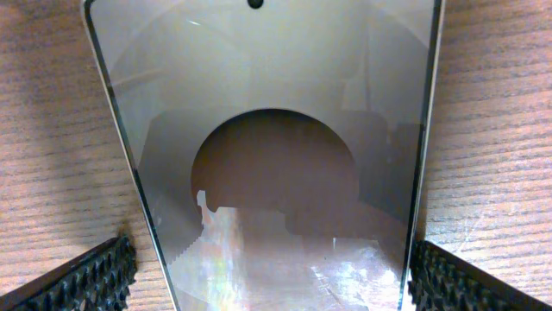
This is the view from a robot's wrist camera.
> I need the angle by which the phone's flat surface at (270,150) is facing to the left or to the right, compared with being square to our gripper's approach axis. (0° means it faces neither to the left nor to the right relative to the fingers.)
To the left by 1°.
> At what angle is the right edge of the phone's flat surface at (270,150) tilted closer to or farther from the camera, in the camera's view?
Closer to the camera by 3°.
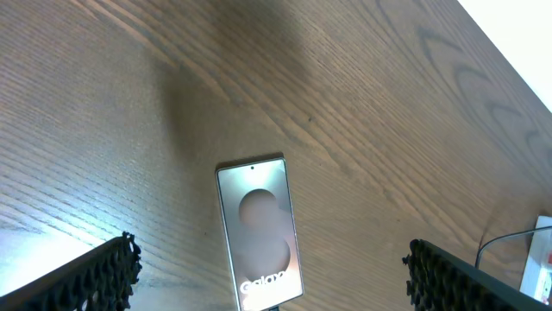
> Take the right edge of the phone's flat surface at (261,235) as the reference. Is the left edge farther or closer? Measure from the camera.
Closer.
